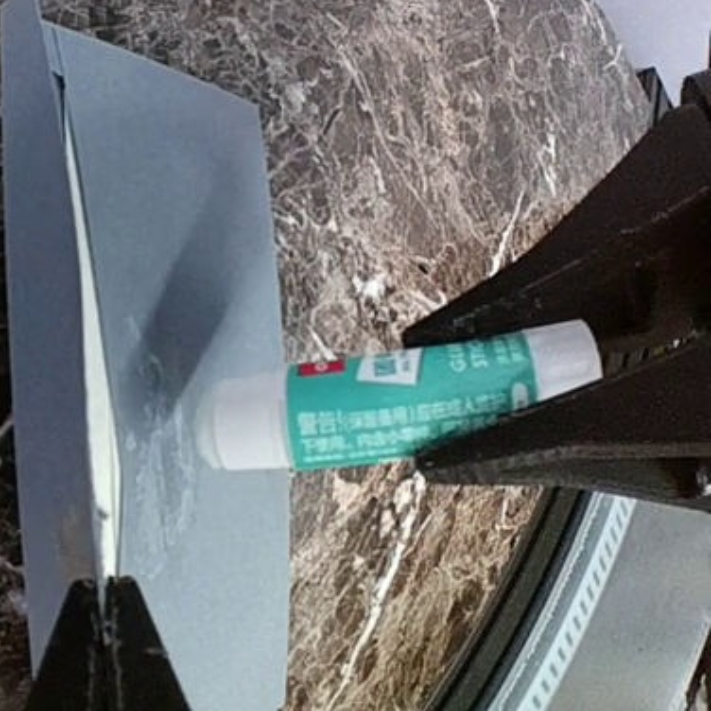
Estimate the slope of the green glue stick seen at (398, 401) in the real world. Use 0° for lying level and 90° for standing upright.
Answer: 48 degrees
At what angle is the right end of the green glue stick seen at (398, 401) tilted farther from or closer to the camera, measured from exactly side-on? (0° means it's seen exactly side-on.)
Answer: 0 degrees
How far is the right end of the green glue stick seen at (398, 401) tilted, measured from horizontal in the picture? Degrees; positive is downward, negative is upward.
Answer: -14
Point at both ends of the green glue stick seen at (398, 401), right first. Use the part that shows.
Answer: (597, 345) and (198, 444)
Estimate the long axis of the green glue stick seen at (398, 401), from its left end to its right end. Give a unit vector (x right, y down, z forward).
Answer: [0.97, -0.23, -0.06]
